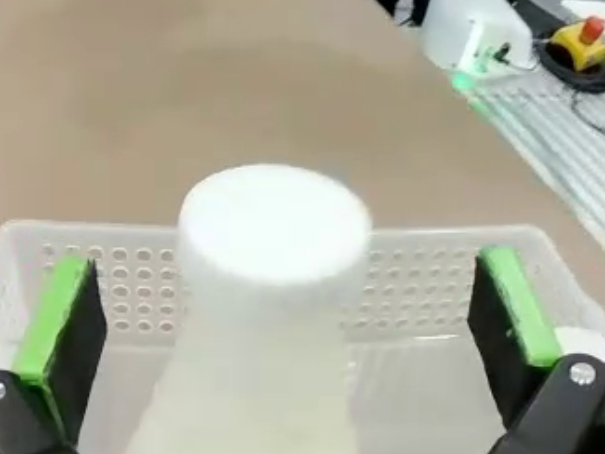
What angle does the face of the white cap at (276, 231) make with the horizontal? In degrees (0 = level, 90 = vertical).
6 degrees
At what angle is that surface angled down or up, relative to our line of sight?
47 degrees up
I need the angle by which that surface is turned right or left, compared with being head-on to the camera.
5 degrees right
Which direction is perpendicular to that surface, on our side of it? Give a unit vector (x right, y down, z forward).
[0.09, -0.73, -0.68]
